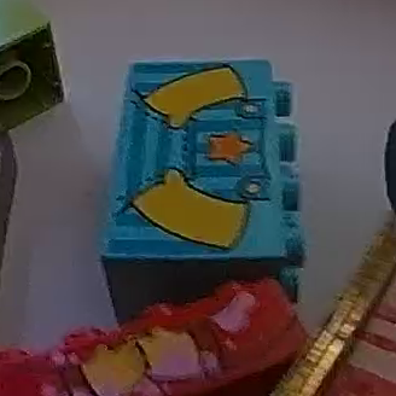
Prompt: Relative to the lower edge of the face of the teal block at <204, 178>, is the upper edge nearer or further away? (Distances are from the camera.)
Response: Further away

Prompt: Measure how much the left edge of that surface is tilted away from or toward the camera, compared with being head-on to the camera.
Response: Away by 3 degrees

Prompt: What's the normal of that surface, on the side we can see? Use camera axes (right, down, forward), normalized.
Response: [-0.04, -0.61, -0.79]

